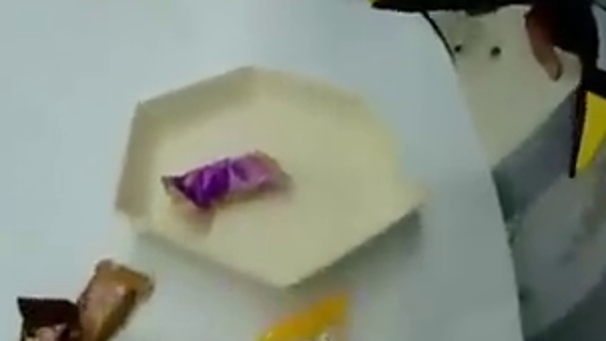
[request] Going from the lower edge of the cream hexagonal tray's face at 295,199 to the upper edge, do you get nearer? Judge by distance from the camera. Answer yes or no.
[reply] no
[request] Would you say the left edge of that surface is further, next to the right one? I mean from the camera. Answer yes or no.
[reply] no
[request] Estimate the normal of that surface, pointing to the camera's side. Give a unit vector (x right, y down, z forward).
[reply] [0.11, -0.73, -0.68]
